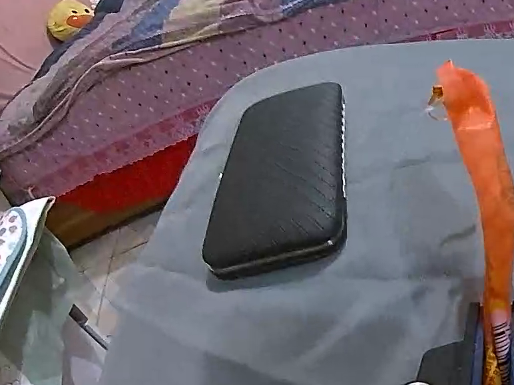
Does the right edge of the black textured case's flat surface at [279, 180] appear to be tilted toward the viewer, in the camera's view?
Yes
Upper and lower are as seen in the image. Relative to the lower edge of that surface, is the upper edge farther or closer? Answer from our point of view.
Farther
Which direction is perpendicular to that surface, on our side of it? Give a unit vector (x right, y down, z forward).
x=-0.40, y=-0.70, z=-0.59
